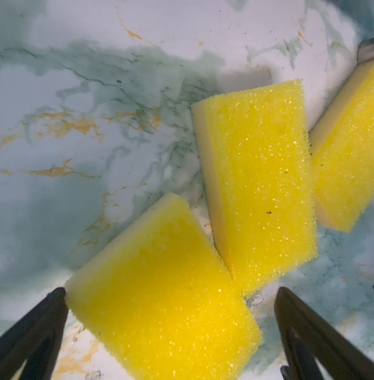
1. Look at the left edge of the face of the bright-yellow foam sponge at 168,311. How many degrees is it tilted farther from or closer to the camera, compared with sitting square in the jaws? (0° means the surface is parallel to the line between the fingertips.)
22 degrees closer to the camera
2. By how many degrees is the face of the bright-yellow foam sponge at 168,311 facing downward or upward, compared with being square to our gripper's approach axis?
22 degrees upward
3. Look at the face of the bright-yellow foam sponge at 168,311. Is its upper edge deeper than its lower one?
No
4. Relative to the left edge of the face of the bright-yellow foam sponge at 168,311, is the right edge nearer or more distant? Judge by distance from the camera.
More distant
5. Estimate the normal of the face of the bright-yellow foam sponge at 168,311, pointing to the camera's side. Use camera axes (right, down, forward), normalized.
[0.46, 0.13, -0.88]
